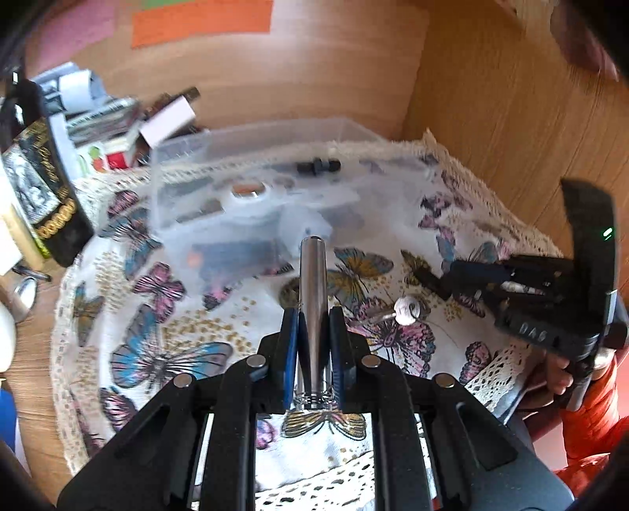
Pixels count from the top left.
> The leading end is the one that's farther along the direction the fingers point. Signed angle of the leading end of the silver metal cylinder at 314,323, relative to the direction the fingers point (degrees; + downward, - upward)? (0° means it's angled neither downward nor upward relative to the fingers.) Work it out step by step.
Ends: upper 313,236; lower 315,409
Axis, lower to upper (right, down, forward): (-0.01, -0.74, 0.67)
Fingers: (-0.01, -0.27, 0.96)
Result: -33
